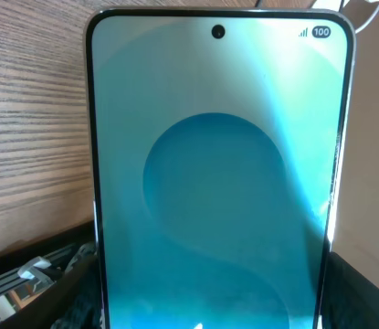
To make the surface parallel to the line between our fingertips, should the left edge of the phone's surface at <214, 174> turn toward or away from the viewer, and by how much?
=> turn it 2° away from the viewer
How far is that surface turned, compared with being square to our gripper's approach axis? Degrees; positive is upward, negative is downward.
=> 13
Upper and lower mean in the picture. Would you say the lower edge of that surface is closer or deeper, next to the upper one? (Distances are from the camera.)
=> deeper
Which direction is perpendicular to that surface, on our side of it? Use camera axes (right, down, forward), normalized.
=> [-0.05, 0.22, -0.97]
